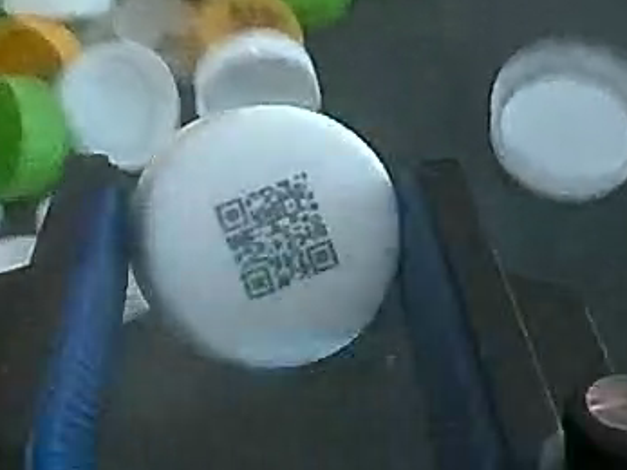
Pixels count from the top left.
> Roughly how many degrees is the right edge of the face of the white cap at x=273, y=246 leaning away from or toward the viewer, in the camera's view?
1° away.
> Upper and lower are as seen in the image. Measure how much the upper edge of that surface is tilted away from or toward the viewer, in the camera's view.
3° toward.
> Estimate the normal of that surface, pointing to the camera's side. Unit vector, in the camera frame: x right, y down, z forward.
[0.05, 0.05, -1.00]
